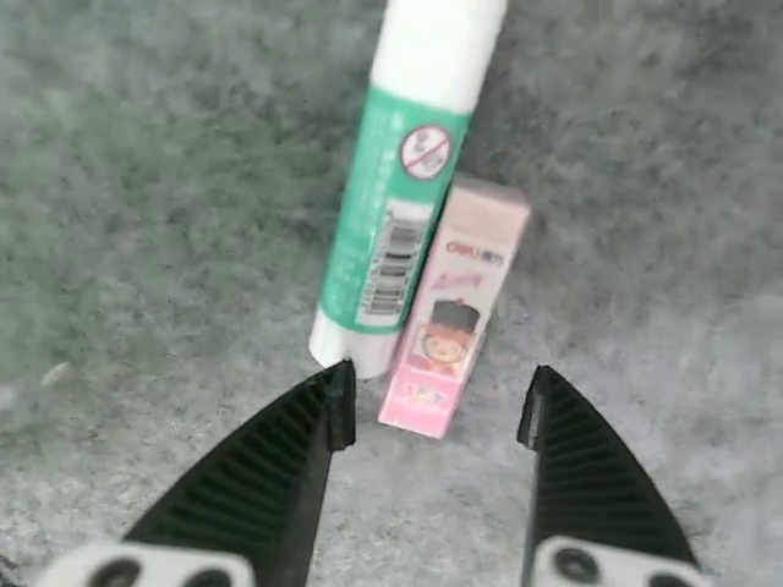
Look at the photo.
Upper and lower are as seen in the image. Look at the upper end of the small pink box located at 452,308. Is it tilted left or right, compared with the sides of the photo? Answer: right
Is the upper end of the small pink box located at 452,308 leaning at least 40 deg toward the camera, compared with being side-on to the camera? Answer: no
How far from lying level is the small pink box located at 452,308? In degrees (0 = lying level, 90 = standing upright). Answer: 2 deg
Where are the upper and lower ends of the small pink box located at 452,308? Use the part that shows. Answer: 494,183 and 410,432
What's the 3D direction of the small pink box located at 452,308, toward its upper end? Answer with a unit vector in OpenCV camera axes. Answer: (0.23, -0.85, -0.48)
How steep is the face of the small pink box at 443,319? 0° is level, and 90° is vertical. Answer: 4 deg
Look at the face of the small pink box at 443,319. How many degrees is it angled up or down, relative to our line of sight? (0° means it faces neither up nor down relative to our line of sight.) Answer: down by 32 deg
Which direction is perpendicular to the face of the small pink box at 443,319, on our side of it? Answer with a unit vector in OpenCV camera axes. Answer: (-0.05, 0.49, -0.87)
